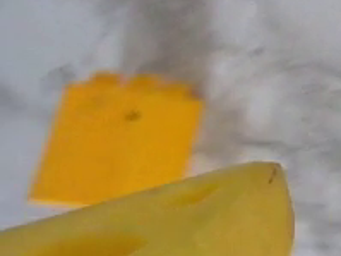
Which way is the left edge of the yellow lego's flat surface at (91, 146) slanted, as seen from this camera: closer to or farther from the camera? Farther
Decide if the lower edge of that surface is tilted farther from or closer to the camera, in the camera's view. Closer
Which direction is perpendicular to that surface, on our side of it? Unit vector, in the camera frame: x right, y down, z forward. [-0.59, -0.14, -0.80]
